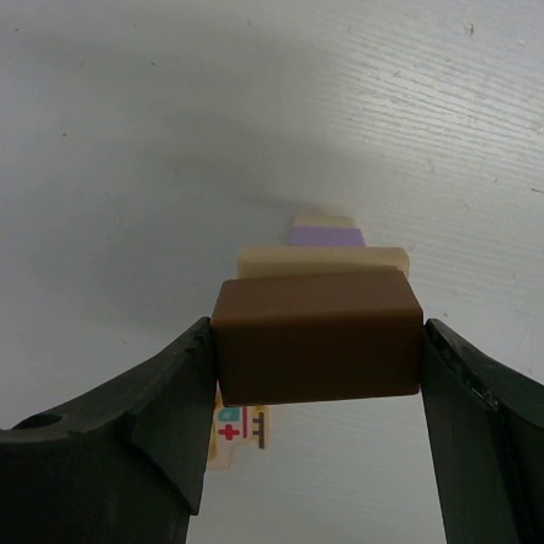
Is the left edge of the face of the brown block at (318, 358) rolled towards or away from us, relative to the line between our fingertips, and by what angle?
towards by 1 deg
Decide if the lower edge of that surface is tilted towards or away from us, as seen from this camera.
away
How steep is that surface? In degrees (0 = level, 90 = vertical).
2 deg
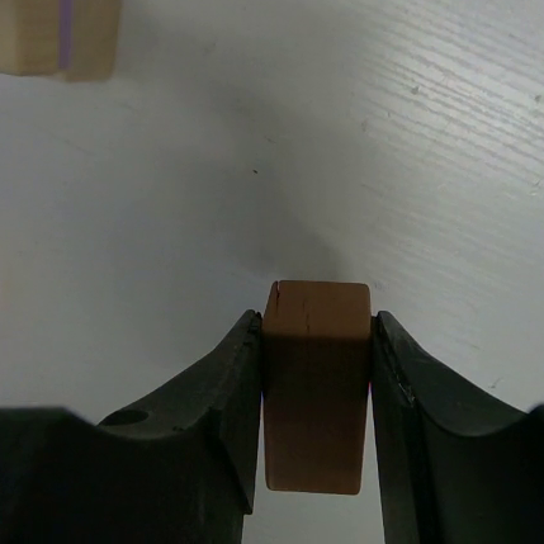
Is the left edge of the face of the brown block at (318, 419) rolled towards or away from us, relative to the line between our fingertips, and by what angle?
away by 3 deg
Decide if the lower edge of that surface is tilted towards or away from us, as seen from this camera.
away
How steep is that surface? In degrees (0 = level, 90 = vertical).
8 deg
